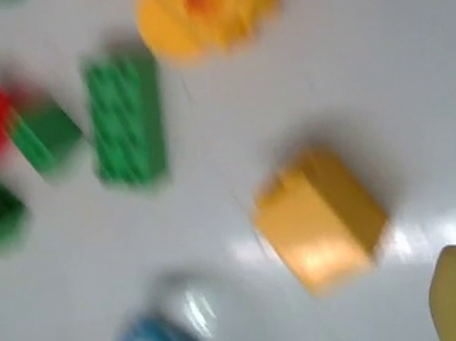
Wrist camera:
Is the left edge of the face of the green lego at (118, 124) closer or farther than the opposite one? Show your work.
Normal (right, down, forward): (-0.47, 0.32, -0.82)
Result: Farther.
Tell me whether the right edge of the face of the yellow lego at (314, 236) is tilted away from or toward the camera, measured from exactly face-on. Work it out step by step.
Normal (right, down, forward): (-0.46, 0.29, -0.84)
Result: Toward.
